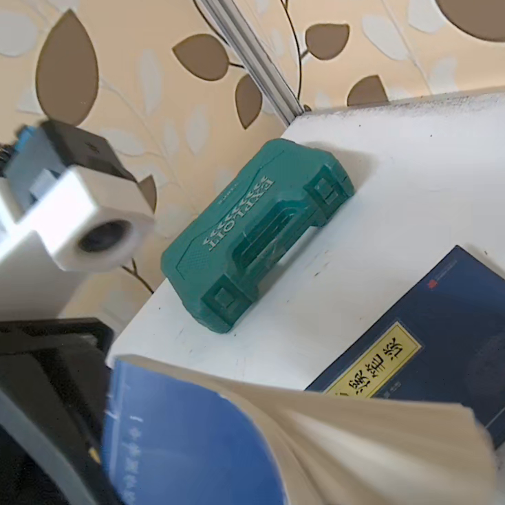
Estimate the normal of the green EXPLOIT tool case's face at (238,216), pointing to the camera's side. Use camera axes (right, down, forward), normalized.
(-0.62, -0.63, -0.47)
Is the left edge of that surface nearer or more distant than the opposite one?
More distant
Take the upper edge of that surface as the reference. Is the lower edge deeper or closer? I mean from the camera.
Closer
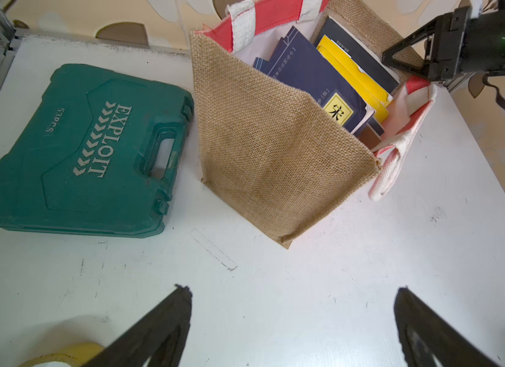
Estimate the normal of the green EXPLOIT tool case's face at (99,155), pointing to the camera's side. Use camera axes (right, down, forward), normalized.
(0.09, -0.39, -0.92)
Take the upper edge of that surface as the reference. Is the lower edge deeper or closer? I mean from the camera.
Closer
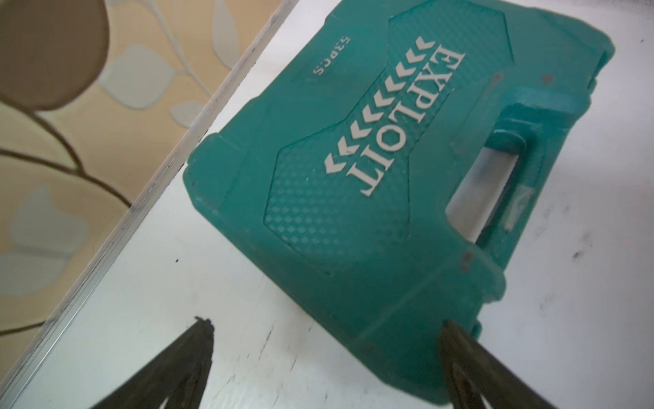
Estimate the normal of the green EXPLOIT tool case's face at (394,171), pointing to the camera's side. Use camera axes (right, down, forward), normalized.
(-0.11, -0.35, -0.93)
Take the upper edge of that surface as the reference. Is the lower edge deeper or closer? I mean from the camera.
Closer
